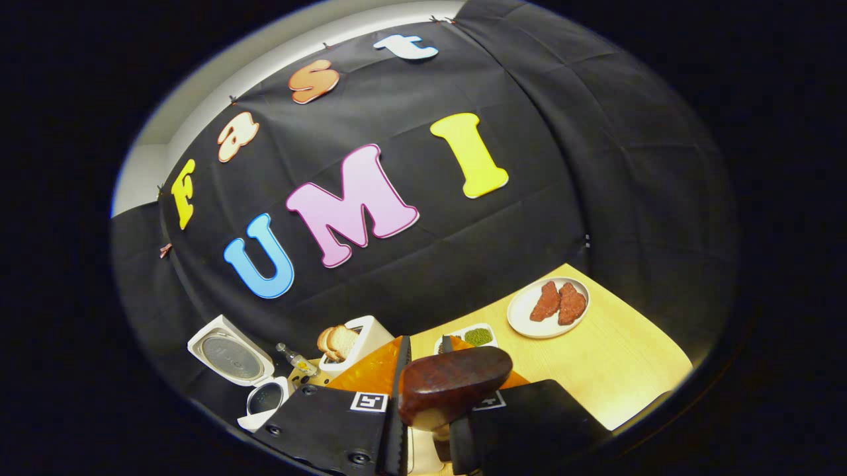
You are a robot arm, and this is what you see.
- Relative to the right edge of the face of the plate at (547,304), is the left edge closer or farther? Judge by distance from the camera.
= Farther.
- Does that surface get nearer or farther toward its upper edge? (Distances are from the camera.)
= Farther.
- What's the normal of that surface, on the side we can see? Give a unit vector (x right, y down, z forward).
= [-0.60, -0.76, -0.26]
